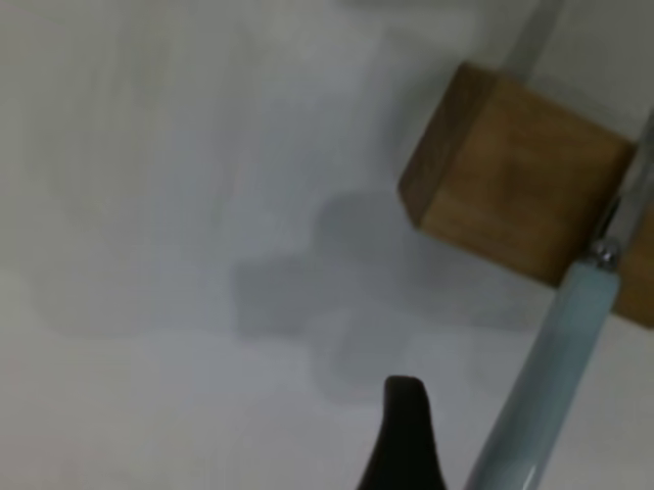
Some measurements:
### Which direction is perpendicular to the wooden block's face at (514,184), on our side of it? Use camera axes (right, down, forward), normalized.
[0.04, 0.29, -0.96]

